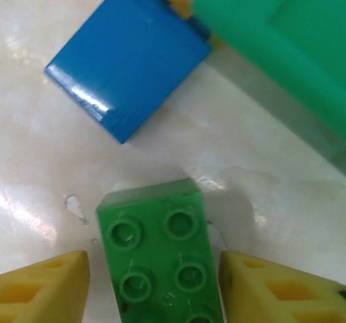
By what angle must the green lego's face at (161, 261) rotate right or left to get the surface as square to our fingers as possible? 0°
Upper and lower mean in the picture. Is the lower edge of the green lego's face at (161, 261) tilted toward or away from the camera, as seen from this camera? away
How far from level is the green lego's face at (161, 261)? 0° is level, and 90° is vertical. 1°
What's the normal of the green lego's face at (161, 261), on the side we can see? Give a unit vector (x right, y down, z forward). x=0.08, y=0.10, z=-0.99
